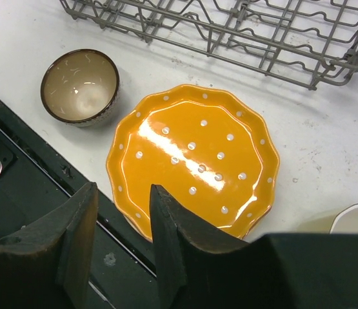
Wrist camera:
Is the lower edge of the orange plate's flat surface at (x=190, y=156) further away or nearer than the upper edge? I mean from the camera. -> nearer
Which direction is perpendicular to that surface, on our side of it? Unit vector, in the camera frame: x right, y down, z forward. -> x=-0.02, y=-0.25, z=-0.97
